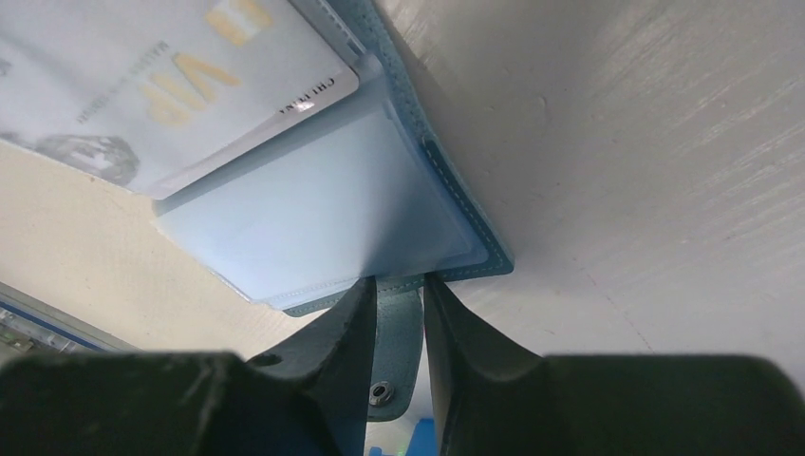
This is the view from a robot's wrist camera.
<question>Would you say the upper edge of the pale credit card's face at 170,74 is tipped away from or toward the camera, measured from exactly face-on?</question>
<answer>Toward.</answer>
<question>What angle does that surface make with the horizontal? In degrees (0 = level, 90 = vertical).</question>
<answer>18°.</answer>
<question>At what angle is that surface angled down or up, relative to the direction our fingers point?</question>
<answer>Down by 2°.</answer>
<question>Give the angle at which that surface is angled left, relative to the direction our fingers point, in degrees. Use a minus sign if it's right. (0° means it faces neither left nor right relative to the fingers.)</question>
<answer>-3</answer>
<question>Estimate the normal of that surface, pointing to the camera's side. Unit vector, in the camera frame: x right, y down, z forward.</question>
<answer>[0.04, 0.78, -0.62]</answer>
